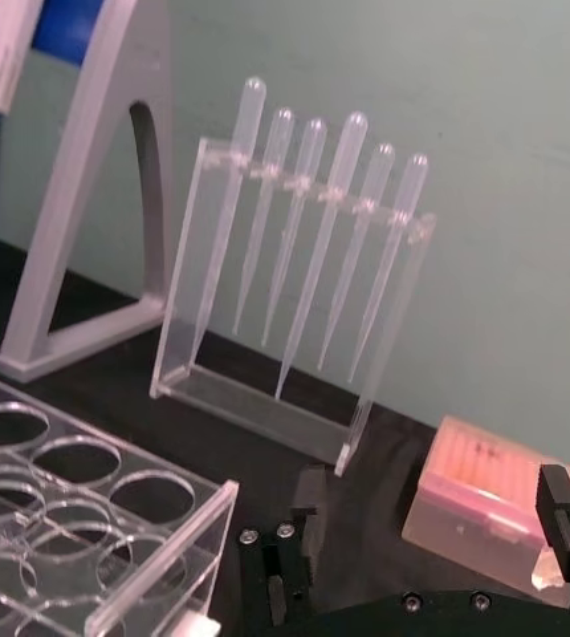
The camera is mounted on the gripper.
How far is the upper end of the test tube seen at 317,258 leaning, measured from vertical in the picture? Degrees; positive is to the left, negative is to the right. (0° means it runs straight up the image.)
-16

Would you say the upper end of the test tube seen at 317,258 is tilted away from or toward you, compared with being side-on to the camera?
Toward

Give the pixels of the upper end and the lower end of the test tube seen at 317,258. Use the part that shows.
359,113 and 277,398

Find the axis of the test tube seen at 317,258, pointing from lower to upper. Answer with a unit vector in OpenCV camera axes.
x=0.24, y=-0.88, z=-0.42

